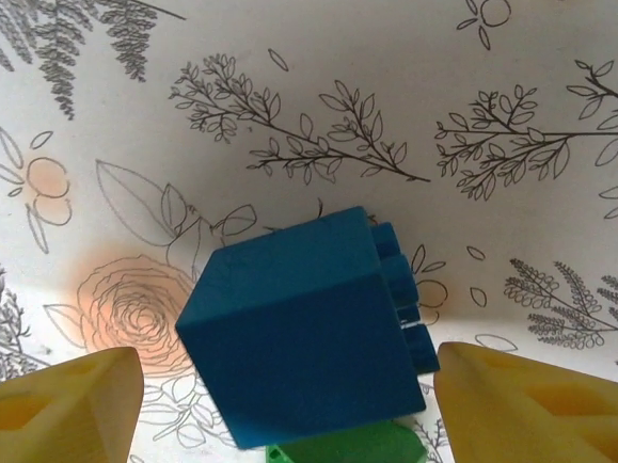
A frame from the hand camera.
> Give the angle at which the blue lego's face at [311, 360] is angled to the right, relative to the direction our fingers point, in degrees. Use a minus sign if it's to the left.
-5
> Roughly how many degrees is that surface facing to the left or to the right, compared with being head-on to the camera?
Left by 2°
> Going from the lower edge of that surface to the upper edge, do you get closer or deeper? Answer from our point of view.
Closer
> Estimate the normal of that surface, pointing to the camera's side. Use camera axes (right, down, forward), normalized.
x=-0.02, y=0.39, z=-0.92
